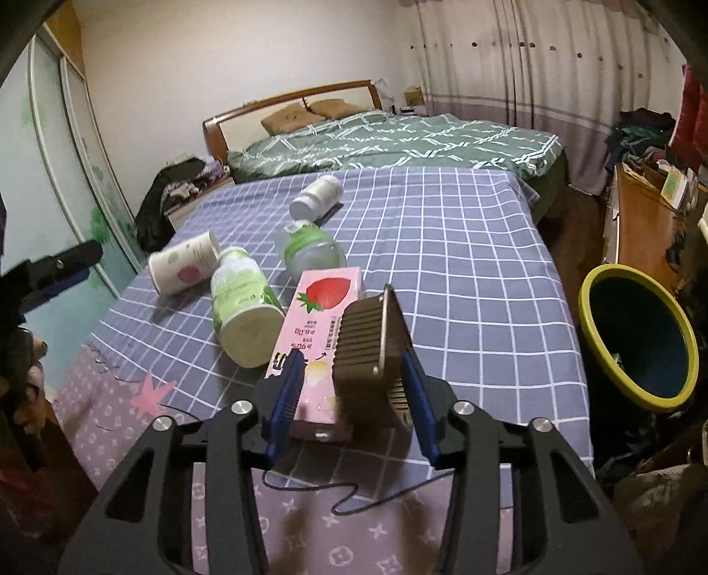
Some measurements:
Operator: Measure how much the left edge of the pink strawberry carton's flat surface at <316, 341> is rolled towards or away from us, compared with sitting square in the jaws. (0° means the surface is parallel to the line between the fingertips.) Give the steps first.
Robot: Normal (right, down, forward): [-0.17, -0.73, -0.66]
Line between the fingertips: [1.00, 0.00, 0.01]
Result: Away by 10 degrees.
